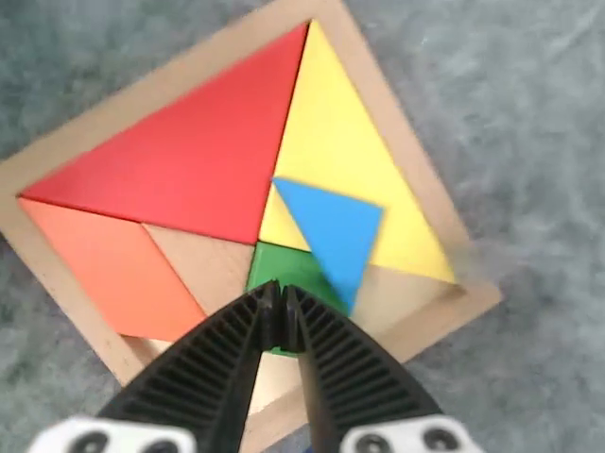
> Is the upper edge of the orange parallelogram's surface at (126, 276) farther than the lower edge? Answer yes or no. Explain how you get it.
Normal (right, down, forward): [0.12, 0.16, -0.98]
Result: no
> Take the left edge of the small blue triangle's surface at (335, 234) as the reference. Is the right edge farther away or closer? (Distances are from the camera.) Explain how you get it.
Normal (right, down, forward): [0.13, 0.16, -0.98]
Result: farther away
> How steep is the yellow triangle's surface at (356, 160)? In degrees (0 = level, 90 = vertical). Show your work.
Normal (right, down, forward): [0.14, 0.13, -0.98]
Up: [0.19, 0.16, -0.97]
Result: 3 degrees
